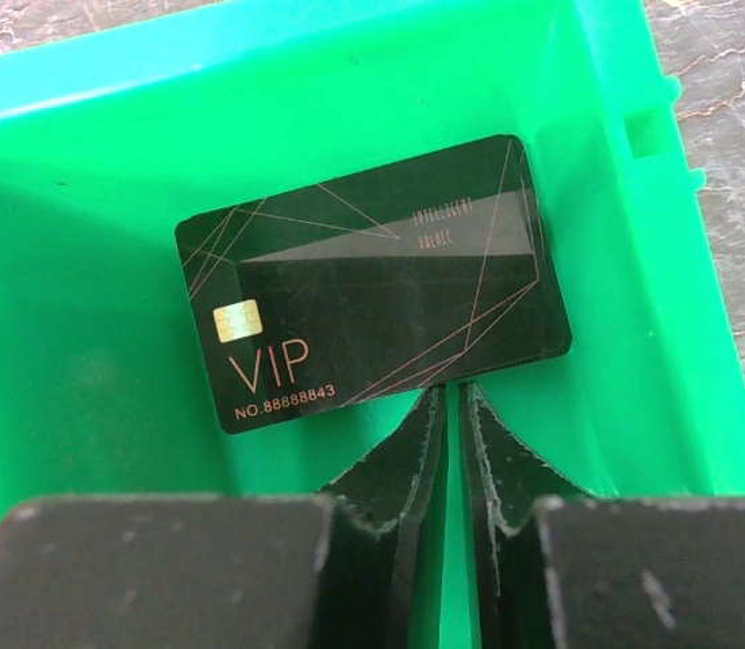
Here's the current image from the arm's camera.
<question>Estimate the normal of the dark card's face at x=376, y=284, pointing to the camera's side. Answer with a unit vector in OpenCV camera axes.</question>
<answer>[-0.17, -0.01, -0.99]</answer>
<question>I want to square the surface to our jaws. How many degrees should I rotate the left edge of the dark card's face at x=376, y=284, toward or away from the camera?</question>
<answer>turn it 1 degree toward the camera</answer>
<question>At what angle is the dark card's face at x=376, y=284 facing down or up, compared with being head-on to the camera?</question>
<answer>4 degrees up</answer>
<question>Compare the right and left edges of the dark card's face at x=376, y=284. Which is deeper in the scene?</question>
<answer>left</answer>
